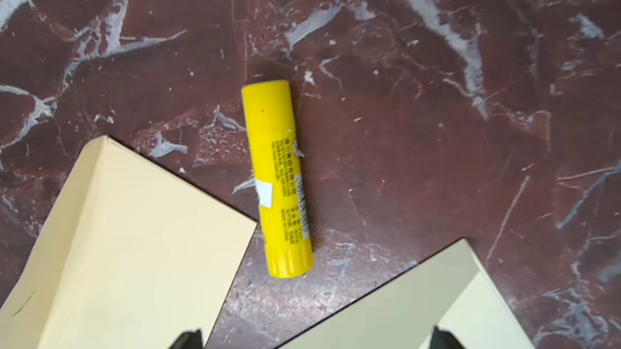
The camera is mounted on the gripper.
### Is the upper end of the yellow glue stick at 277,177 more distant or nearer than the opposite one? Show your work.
Ends: upper 264,82; lower 291,277
Axis, lower to upper (right, down, forward): [-0.14, -0.98, -0.16]
Result: Nearer.

